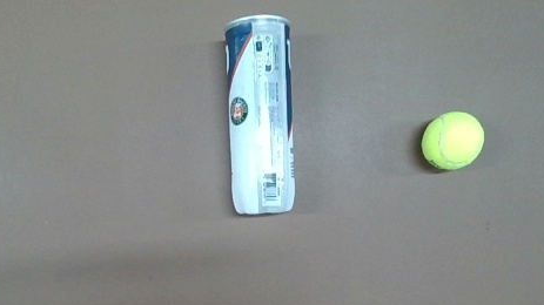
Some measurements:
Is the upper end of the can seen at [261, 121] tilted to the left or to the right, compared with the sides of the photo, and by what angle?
4° left
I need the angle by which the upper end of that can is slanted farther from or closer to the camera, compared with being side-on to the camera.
7° farther
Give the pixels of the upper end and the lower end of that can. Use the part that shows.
[254, 15] and [267, 213]
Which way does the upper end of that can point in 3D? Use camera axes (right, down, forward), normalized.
x=-0.07, y=-1.00, z=0.06
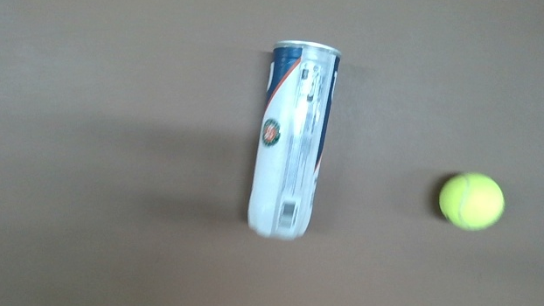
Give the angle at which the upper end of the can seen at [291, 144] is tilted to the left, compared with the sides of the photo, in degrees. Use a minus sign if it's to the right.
-9
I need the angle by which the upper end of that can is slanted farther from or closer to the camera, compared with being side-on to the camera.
4° closer
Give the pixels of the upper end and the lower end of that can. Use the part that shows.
[307, 41] and [276, 238]
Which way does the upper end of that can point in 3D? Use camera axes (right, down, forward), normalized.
x=0.14, y=-0.98, z=-0.10
